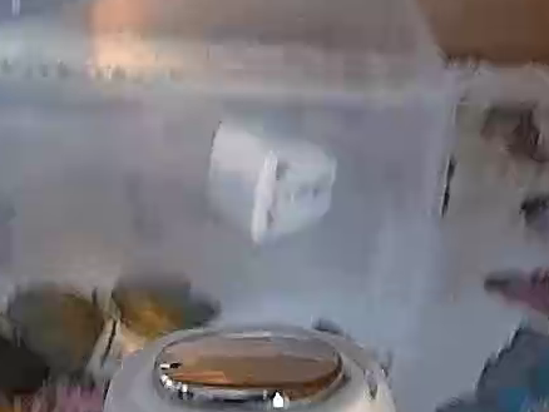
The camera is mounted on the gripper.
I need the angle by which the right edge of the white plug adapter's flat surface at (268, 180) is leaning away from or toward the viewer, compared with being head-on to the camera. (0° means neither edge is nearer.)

7° toward

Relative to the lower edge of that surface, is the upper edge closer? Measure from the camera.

yep

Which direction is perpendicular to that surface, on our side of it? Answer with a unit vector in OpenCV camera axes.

[-0.10, 0.56, -0.82]

